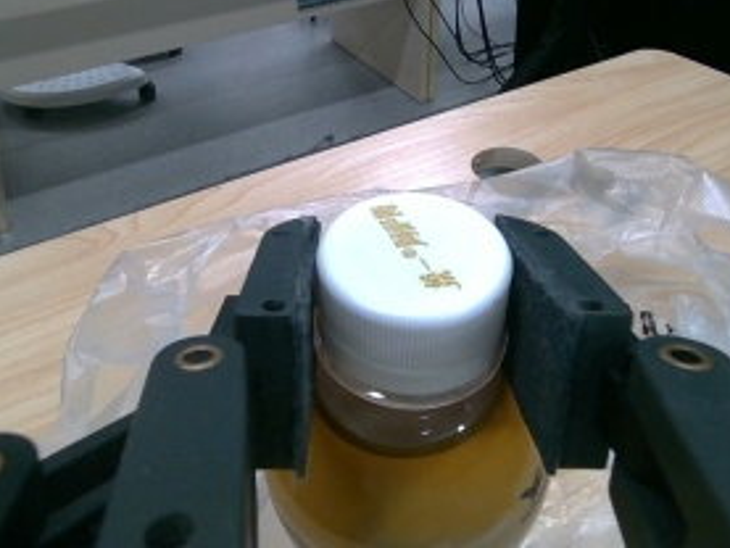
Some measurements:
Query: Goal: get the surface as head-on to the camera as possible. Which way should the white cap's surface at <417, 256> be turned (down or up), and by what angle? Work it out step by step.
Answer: Normal (right, down, forward): [0.02, -0.72, -0.69]
Result: Turn it 48 deg down.
